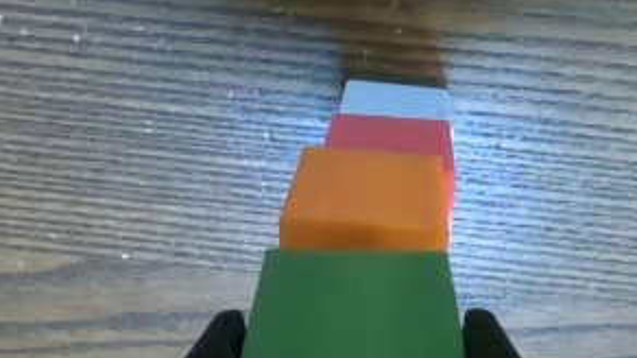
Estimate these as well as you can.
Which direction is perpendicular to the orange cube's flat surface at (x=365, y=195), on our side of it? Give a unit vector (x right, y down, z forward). (0.02, -0.83, -0.55)
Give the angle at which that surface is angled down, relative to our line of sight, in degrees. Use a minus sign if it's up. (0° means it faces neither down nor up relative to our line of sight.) -55
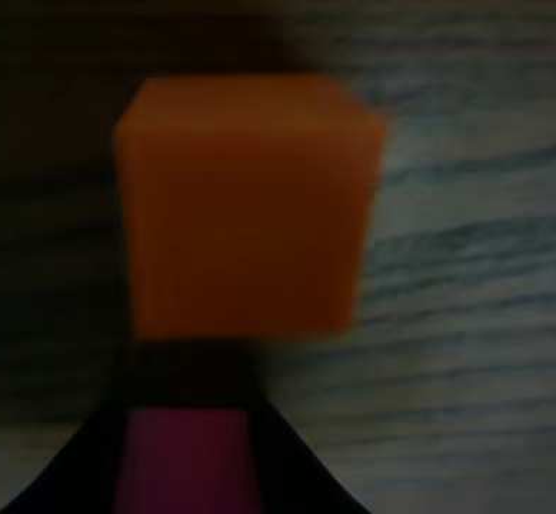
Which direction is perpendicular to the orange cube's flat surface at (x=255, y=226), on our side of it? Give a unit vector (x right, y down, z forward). (0.11, 0.49, -0.86)
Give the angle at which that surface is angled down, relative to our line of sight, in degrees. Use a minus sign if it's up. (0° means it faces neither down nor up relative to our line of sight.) 26
